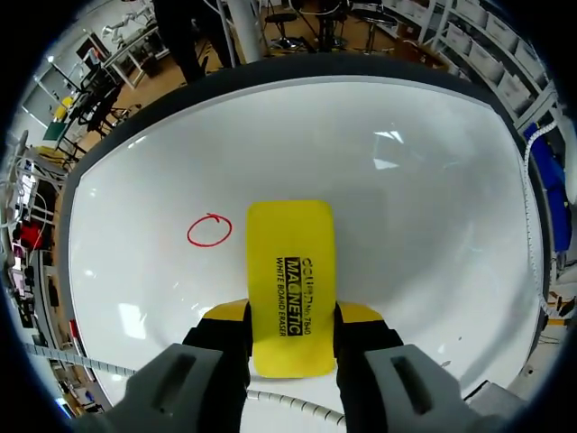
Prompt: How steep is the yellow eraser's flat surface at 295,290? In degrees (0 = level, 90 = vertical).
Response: 7 degrees

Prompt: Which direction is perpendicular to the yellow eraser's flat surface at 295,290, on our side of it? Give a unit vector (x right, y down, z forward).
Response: [-0.02, -0.15, -0.99]

